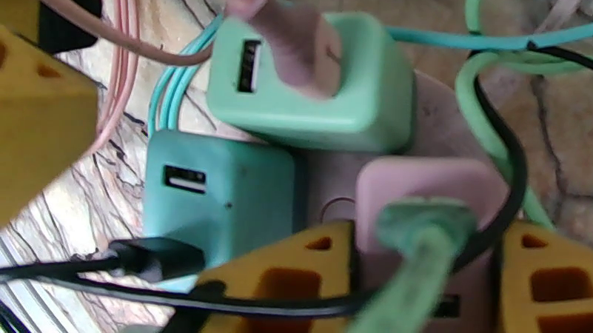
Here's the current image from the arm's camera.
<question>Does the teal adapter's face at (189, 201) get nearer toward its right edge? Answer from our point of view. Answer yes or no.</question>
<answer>yes</answer>
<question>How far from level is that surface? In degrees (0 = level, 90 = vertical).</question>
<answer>7 deg</answer>
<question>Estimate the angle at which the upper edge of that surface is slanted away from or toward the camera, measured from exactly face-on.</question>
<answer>0 deg</answer>
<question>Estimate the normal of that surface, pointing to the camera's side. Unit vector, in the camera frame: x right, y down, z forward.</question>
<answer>x=-0.36, y=-0.06, z=-0.93</answer>
